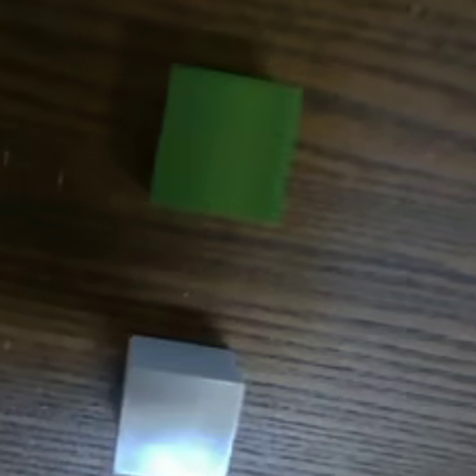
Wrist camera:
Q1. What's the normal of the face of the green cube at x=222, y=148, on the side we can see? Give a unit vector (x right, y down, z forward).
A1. x=0.12, y=0.14, z=-0.98

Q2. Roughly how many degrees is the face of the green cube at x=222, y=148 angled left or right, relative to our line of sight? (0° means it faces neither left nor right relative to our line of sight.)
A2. 5° right

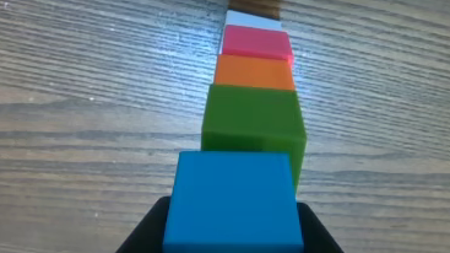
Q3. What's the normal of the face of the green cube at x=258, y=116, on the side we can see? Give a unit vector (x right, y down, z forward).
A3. x=0.01, y=-0.76, z=-0.65

